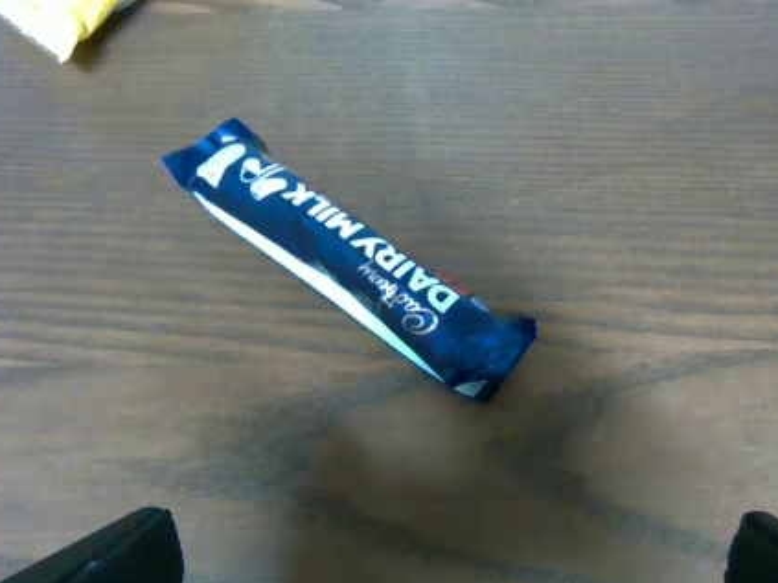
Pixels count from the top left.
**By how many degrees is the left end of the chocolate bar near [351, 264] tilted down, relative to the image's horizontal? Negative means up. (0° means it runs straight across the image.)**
-36

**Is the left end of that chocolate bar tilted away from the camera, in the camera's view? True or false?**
True

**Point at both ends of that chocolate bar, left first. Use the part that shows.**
[178, 137] and [505, 378]

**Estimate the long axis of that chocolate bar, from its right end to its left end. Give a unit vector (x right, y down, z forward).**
x=-0.75, y=-0.55, z=0.35

